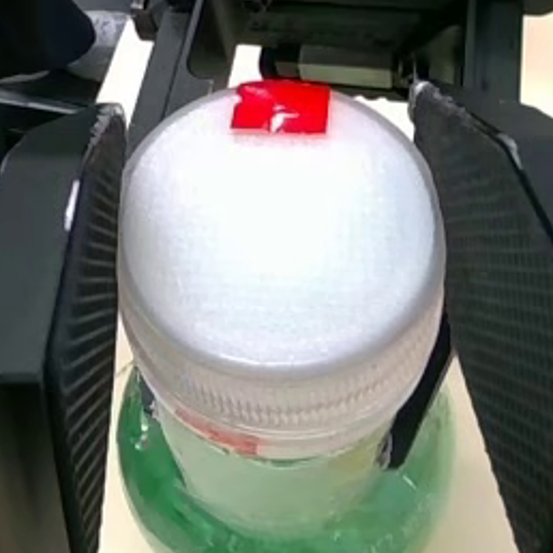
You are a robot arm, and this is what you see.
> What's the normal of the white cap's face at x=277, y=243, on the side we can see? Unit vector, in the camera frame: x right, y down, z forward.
(-0.06, -0.40, -0.92)
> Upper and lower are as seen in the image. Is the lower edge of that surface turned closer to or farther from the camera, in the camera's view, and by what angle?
Closer to the camera by 26°.
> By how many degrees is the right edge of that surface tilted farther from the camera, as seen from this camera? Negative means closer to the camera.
-4
